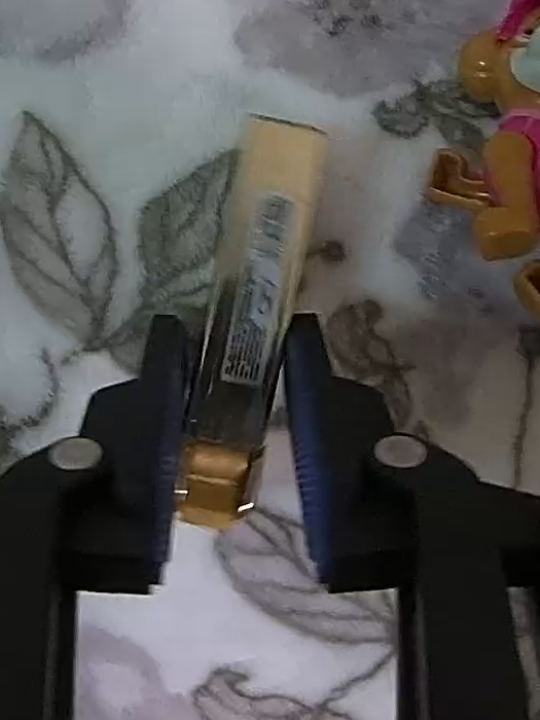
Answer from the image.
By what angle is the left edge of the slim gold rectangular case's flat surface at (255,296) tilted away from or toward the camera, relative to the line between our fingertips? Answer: 5 deg toward the camera.
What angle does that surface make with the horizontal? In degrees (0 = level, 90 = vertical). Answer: 3 deg.
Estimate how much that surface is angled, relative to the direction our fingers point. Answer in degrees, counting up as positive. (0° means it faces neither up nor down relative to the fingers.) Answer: 31
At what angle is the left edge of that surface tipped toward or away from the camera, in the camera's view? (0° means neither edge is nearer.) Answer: 8 deg toward the camera.
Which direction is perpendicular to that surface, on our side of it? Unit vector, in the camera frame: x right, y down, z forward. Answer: [0.16, 0.03, -0.99]
